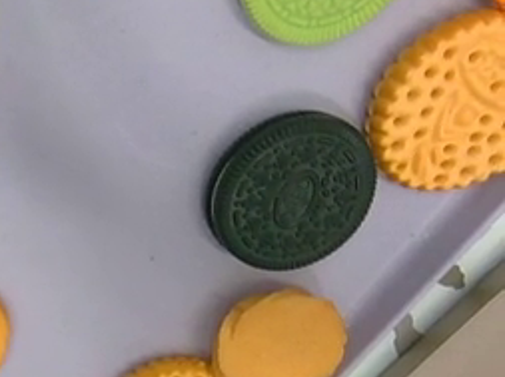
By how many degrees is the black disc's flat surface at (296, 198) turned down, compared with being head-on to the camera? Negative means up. 19
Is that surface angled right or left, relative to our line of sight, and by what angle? 22 degrees right
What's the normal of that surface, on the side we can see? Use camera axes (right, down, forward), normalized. [0.32, 0.29, -0.90]
